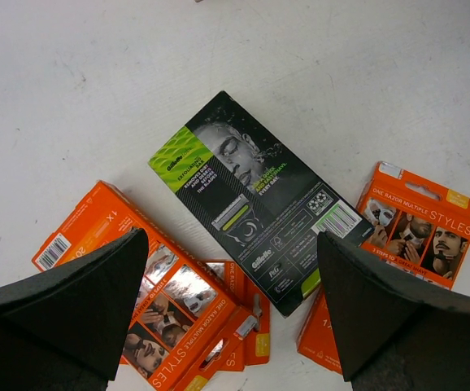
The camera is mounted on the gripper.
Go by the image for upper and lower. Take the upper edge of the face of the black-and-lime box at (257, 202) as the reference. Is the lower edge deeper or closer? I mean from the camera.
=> Closer
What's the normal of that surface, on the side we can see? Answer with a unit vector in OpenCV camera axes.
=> [-0.23, -0.23, -0.94]
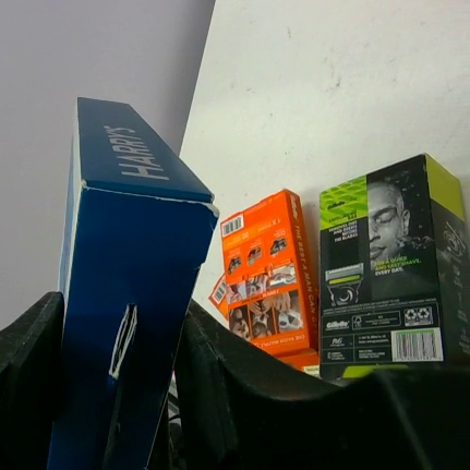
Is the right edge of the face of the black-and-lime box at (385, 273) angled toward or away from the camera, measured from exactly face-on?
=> Toward the camera
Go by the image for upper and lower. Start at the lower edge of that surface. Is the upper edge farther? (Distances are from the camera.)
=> Yep
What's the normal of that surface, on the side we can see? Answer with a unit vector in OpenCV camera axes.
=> [-0.70, -0.36, -0.62]
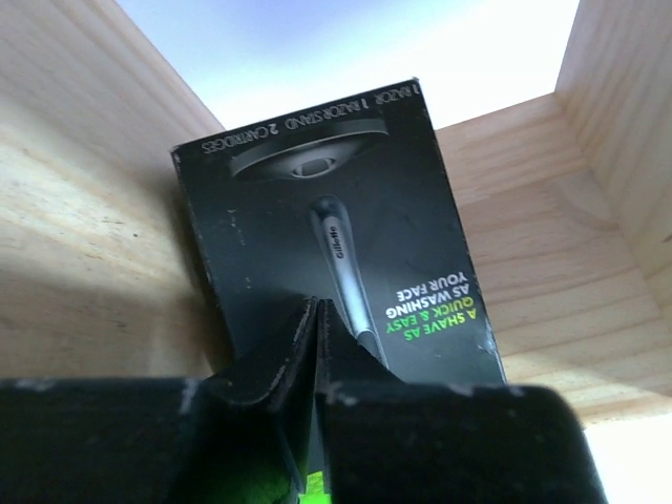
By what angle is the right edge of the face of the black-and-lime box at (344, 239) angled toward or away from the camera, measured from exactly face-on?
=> 1° away from the camera
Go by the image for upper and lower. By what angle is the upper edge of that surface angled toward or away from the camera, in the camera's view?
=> 1° toward the camera
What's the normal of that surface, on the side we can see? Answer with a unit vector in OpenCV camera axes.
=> [0.00, 0.04, -1.00]
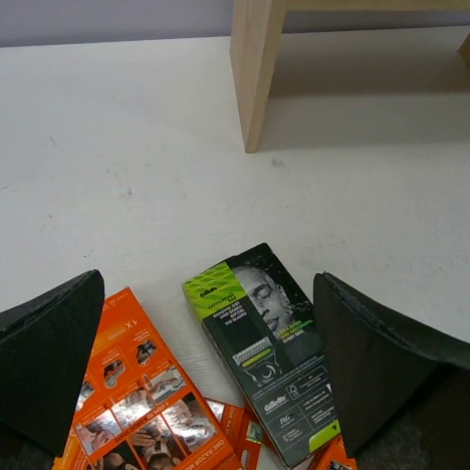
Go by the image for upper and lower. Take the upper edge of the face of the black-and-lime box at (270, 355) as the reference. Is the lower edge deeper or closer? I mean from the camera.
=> Closer
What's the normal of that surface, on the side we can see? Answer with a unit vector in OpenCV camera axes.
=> [0.00, -0.56, -0.83]
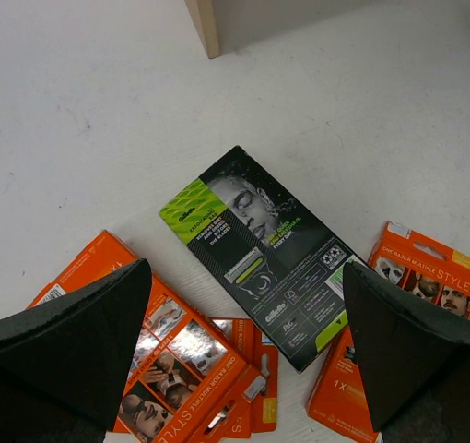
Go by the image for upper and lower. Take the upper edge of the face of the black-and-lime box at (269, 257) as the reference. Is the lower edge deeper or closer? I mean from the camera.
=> Closer
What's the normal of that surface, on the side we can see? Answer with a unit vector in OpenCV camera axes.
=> [-0.19, -0.34, -0.92]
